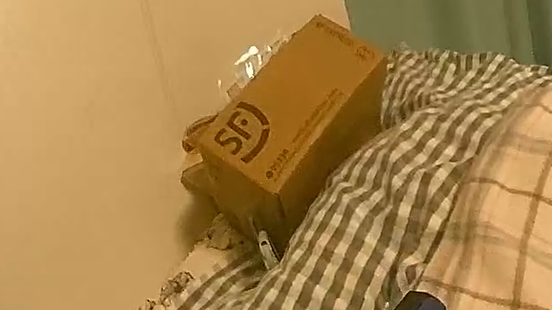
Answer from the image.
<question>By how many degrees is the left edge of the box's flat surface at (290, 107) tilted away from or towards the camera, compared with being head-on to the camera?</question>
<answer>3° away</answer>
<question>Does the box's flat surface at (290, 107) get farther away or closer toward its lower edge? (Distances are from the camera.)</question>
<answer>closer</answer>
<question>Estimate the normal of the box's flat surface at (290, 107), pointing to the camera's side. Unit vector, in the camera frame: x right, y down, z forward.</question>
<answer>[-0.09, -0.55, -0.83]</answer>
